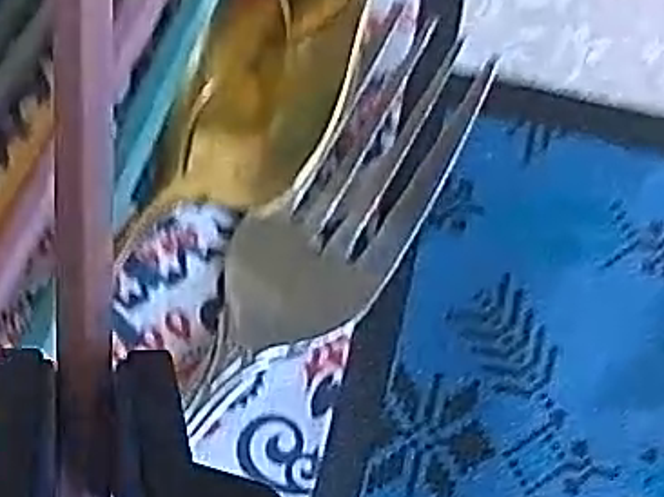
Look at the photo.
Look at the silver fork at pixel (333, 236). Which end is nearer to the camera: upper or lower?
lower
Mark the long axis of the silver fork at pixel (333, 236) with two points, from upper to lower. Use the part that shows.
(485, 49) and (174, 417)
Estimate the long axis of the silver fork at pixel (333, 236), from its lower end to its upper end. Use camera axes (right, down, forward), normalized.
x=0.64, y=-0.75, z=0.15
